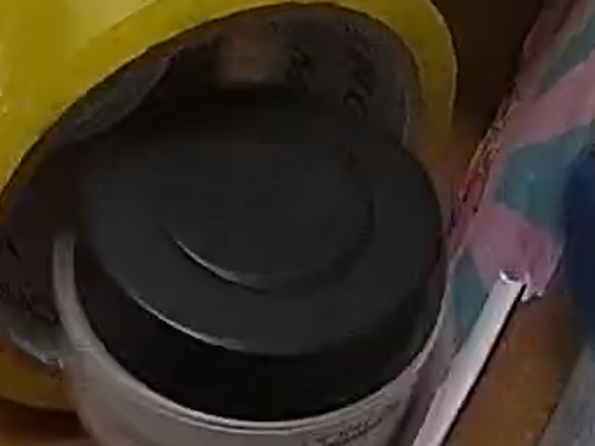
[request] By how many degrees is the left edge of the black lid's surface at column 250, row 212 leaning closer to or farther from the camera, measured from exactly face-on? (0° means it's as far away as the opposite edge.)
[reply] Closer by 5°.
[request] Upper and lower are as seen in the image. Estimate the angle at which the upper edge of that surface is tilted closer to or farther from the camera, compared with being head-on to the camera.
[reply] Farther by 28°.
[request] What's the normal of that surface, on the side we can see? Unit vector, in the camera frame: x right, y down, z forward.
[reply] x=0.11, y=-0.46, z=-0.88
